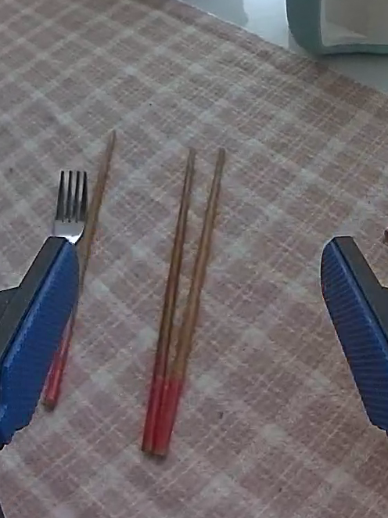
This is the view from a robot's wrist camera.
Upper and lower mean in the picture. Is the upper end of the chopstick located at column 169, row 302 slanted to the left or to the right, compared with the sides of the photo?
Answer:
to the right
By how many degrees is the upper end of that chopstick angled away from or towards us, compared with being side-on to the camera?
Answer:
away from us by 23 degrees
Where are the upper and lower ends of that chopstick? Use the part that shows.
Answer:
column 192, row 149 and column 147, row 452
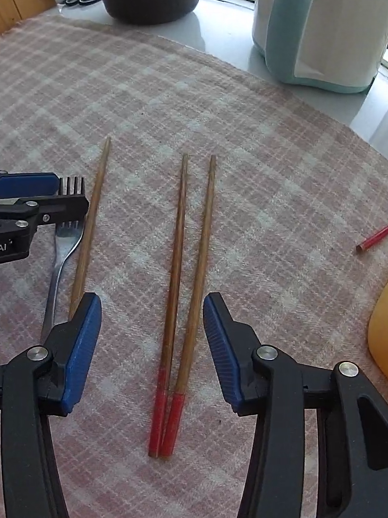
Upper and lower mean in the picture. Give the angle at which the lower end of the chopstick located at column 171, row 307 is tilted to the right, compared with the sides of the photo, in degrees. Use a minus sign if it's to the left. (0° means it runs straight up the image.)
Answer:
-6
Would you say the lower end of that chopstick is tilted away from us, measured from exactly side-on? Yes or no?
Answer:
no
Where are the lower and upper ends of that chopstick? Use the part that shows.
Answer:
column 152, row 457 and column 185, row 153
